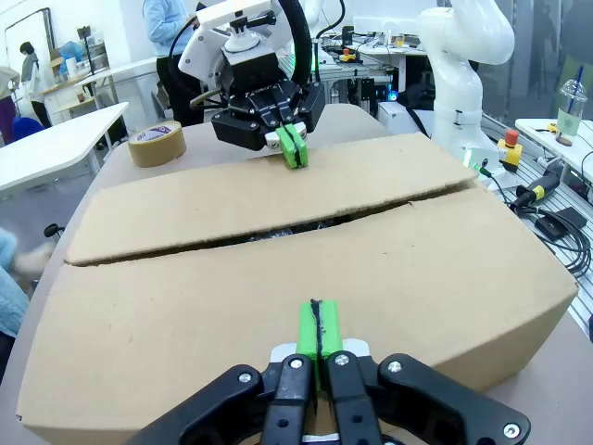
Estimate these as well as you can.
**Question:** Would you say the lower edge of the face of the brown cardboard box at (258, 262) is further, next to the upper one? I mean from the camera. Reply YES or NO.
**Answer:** NO

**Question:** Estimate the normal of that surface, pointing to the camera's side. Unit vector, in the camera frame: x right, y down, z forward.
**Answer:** (-0.08, -0.82, -0.57)

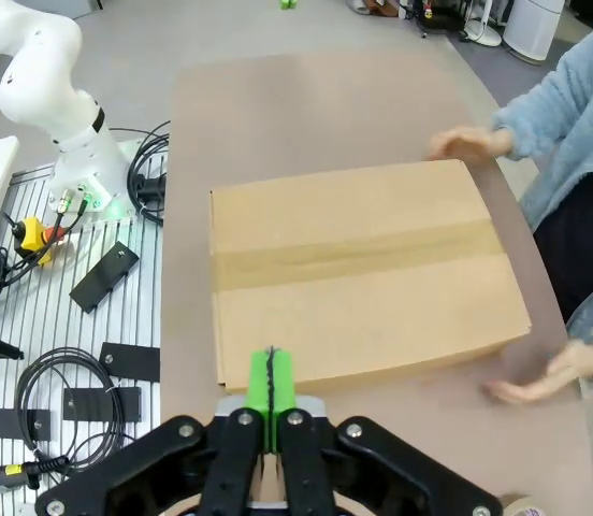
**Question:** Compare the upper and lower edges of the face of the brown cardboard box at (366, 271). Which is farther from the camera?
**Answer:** The upper edge

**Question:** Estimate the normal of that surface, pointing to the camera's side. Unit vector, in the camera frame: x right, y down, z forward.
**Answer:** (0.00, -0.47, -0.88)

